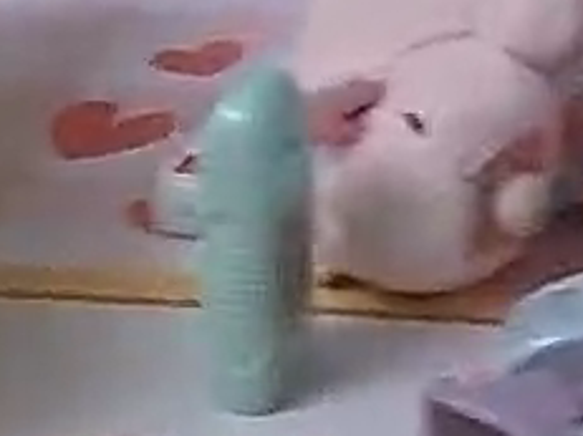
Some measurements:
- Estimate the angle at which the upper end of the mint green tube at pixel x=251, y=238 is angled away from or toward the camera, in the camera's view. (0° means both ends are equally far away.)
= 26 degrees toward the camera
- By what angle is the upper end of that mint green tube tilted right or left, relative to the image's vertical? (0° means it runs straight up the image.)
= 1 degree left
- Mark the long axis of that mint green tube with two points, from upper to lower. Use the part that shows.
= x=249, y=62 and x=257, y=415
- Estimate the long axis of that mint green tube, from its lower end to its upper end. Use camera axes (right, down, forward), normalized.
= x=-0.02, y=-0.91, z=-0.42
